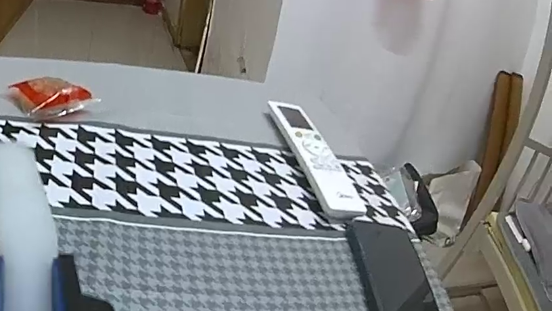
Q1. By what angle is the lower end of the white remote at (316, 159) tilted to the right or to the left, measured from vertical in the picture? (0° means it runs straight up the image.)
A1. Right by 32 degrees.

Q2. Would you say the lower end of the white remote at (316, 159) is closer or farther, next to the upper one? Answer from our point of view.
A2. Closer.

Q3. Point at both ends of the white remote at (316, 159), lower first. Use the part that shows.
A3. (353, 224) and (274, 96)

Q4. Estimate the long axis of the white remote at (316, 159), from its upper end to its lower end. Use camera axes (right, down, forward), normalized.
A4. (0.34, 0.58, -0.74)

